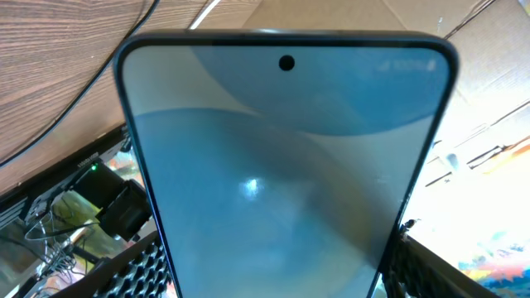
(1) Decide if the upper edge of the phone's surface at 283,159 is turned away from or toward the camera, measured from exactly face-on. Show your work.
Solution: Normal (right, down, forward): (0.01, 0.49, -0.87)
Result: Toward the camera
